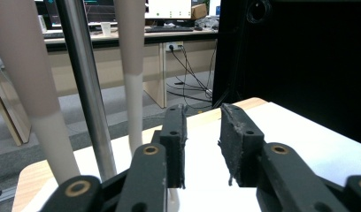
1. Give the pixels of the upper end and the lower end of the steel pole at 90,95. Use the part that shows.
69,0 and 109,178
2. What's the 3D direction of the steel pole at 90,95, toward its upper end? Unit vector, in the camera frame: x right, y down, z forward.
(0.01, -0.89, -0.46)
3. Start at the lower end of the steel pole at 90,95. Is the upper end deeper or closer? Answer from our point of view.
Closer
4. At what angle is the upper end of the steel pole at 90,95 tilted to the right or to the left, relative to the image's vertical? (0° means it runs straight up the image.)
Left by 13°
